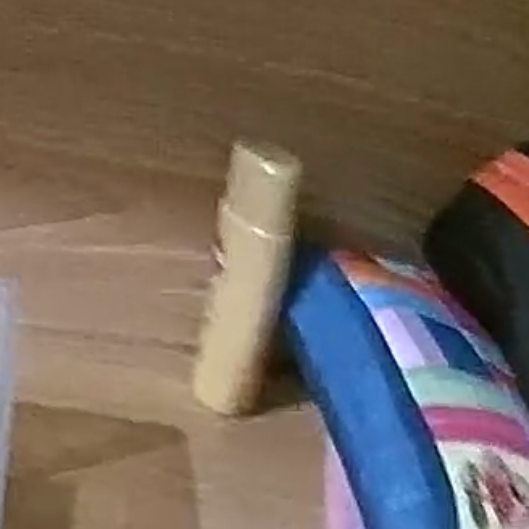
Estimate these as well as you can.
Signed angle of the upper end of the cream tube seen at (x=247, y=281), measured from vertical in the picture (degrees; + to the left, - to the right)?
-9
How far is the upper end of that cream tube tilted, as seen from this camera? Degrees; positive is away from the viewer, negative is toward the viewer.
-22
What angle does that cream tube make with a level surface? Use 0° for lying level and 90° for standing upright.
88 deg
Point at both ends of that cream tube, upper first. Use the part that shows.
(x=267, y=145) and (x=222, y=417)
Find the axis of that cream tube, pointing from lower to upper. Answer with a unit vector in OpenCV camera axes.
[0.19, -0.92, -0.35]
